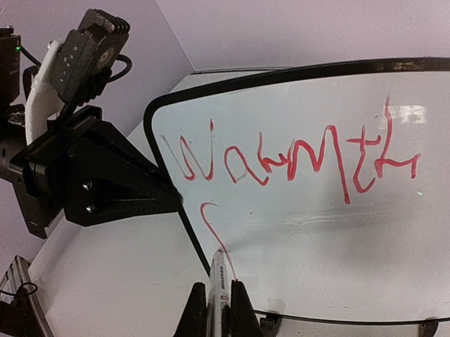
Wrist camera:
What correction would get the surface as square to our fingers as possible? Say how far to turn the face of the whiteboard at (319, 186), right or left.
Turn it 23 degrees right
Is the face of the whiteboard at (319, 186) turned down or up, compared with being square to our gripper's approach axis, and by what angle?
7 degrees down
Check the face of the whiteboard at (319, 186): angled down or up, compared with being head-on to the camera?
Down
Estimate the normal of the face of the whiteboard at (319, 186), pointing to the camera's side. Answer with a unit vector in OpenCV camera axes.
(-0.37, 0.50, -0.78)
